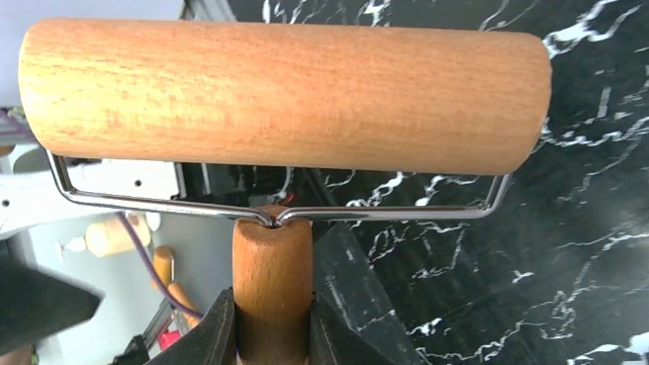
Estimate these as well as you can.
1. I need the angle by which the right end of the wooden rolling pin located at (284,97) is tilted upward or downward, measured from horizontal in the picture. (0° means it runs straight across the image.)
2° downward
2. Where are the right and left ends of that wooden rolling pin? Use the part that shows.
(546,110) and (20,87)
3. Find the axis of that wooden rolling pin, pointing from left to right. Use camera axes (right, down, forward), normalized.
x=1.00, y=0.05, z=0.07
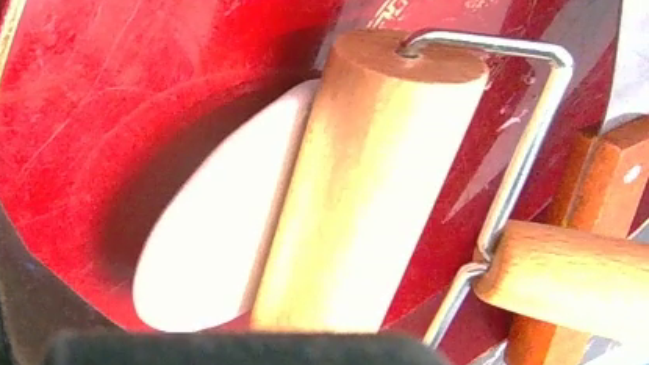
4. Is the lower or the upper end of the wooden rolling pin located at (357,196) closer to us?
The upper end
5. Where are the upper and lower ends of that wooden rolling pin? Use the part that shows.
(420,37) and (295,347)
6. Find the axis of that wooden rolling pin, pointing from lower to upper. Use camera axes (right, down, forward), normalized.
x=0.30, y=-0.85, z=-0.43
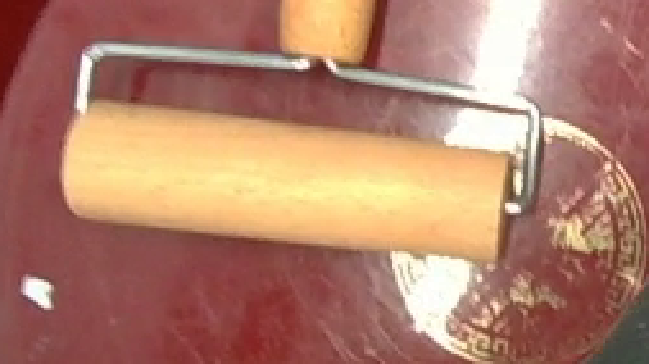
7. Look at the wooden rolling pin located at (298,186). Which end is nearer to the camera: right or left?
The right end
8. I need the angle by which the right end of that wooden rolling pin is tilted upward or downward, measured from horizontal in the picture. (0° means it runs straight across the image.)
8° downward
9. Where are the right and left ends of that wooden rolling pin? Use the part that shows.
(506,215) and (63,153)
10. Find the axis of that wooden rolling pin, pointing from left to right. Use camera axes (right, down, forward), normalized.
x=0.97, y=0.15, z=-0.19
